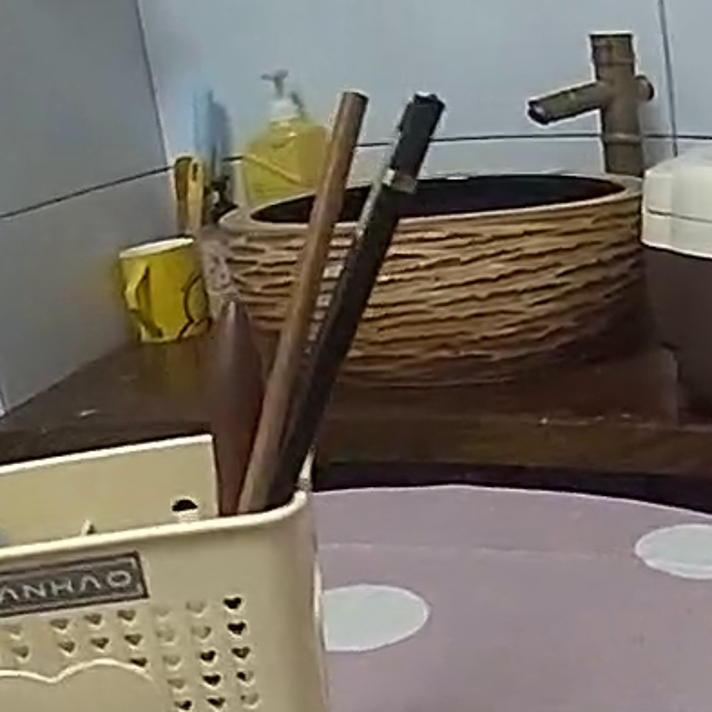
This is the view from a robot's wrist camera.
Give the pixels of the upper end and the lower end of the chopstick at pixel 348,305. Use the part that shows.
432,95 and 266,518

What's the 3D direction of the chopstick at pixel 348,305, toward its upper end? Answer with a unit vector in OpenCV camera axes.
x=0.36, y=-0.92, z=-0.18

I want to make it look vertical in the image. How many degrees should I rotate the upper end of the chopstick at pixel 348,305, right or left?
Turn it 21 deg left.

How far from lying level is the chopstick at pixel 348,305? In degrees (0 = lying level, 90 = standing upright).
62 deg.

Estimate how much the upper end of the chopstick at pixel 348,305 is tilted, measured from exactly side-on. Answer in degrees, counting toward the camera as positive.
9

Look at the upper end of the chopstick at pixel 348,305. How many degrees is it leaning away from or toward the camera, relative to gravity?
2 deg away.

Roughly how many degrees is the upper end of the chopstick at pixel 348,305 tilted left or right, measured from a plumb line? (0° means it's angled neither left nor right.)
28 deg right.

